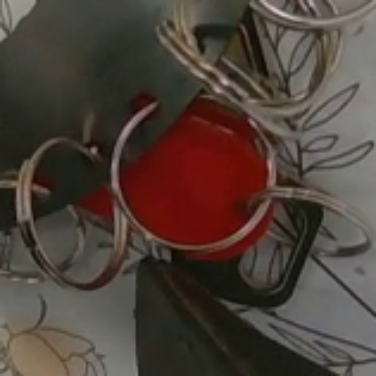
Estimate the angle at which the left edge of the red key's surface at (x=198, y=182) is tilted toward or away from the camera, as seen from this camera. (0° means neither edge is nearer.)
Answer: away by 15°
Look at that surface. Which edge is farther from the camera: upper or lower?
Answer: lower
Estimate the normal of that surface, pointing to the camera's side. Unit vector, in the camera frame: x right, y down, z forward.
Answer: x=-0.25, y=0.31, z=-0.92
